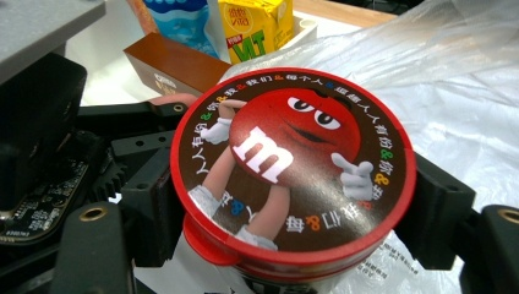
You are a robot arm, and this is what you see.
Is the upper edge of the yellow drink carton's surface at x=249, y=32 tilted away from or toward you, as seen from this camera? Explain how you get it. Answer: Normal (right, down, forward): (-0.57, 0.67, -0.48)
Result: toward me
